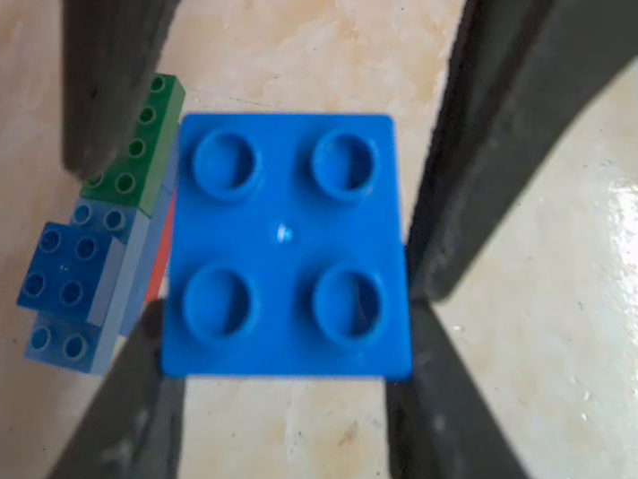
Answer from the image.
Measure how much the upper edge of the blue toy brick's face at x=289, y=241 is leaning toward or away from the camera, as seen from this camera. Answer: Away by 3°
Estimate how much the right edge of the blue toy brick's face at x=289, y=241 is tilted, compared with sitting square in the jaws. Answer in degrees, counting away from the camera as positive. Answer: -1
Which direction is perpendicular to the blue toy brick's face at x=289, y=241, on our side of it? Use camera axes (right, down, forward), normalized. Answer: x=0.04, y=-0.05, z=-1.00
